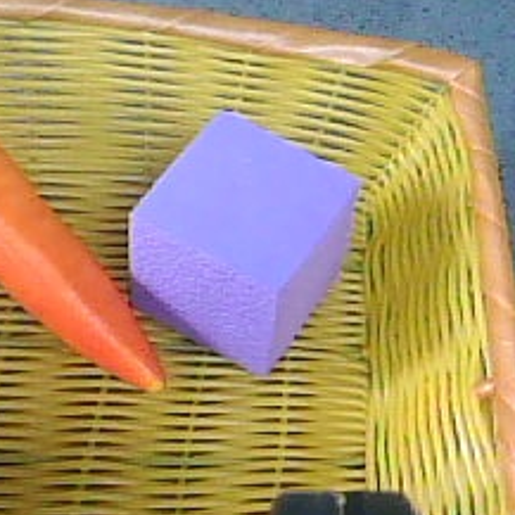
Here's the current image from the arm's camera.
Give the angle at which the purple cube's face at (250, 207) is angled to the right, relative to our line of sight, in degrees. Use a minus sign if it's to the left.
7
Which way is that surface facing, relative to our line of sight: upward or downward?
Up.
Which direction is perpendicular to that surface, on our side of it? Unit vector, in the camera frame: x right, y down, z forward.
x=0.11, y=-0.56, z=-0.82
